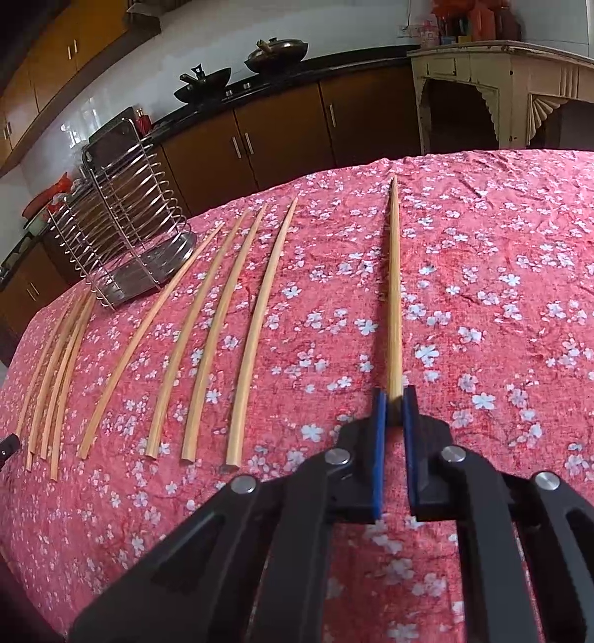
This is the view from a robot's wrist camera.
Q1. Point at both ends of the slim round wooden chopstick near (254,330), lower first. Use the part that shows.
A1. (233,466) and (295,198)

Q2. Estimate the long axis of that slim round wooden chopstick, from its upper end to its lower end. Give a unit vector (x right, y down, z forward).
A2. [-0.11, 0.75, -0.65]

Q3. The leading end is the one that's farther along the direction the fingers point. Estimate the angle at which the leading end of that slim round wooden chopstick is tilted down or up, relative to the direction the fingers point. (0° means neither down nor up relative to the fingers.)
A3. up by 34°

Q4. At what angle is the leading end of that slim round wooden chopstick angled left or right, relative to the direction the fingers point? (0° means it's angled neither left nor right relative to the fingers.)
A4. left by 7°

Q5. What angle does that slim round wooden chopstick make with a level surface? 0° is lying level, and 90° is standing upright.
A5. 1°

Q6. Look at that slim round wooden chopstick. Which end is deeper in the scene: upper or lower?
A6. the upper end

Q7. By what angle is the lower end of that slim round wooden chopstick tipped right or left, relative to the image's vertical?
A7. left by 13°

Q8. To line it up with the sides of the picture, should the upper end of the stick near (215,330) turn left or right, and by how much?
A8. turn it left by 17°

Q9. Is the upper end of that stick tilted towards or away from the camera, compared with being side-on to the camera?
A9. away from the camera

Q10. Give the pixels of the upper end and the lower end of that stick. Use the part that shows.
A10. (264,205) and (187,460)

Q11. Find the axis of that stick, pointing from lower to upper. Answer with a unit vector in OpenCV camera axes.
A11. [0.09, -0.75, 0.66]

